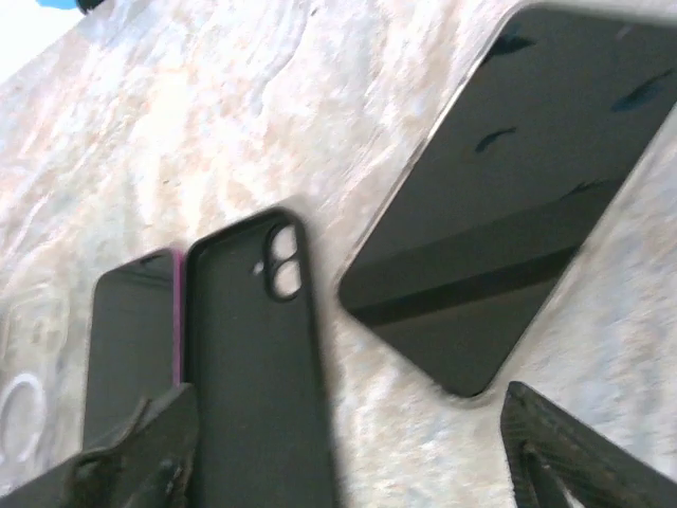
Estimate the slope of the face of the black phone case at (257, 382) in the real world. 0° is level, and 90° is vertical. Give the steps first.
Normal (right, down, forward): (-0.45, -0.29, -0.84)
Up: (-0.46, -0.29, -0.84)
Result: 1 degree

